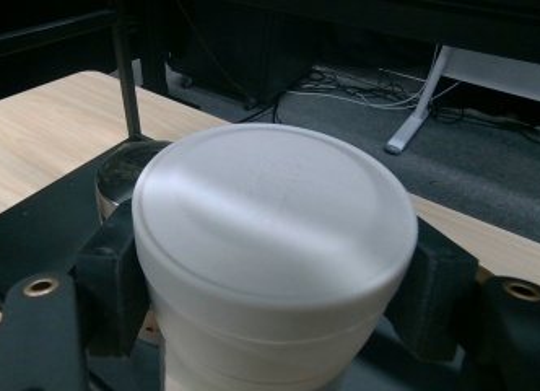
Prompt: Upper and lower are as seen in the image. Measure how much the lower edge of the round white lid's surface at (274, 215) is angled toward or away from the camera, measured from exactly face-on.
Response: 45 degrees toward

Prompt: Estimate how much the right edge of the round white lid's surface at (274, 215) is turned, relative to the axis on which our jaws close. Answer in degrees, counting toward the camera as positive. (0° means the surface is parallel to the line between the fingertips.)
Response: -1

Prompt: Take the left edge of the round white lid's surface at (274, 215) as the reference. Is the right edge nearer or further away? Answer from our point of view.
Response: further away

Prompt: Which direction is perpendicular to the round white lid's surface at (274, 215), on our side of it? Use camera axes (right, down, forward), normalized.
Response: [0.11, -0.74, -0.66]

